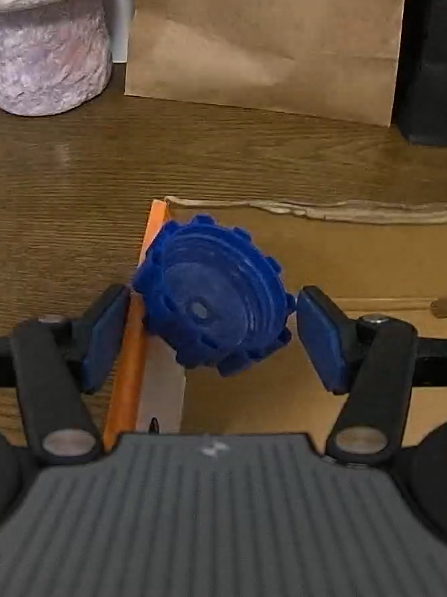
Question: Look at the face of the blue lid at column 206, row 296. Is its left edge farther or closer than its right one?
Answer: farther

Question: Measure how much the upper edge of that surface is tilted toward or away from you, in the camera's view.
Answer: 7 degrees toward

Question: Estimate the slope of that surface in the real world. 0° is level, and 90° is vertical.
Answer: 45 degrees

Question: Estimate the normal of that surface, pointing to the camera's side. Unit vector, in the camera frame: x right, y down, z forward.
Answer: [-0.23, 0.12, -0.97]

